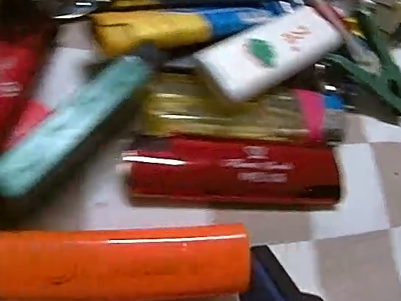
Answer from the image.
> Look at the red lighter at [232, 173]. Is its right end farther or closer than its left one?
Farther
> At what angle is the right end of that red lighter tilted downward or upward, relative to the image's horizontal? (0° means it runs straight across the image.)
6 deg down
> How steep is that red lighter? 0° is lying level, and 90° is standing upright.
3 deg
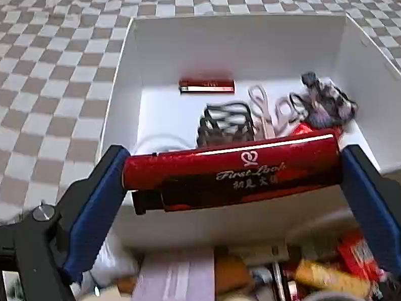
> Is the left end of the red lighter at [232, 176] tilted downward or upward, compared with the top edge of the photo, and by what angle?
8 deg down
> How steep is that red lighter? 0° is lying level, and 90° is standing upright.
9 deg
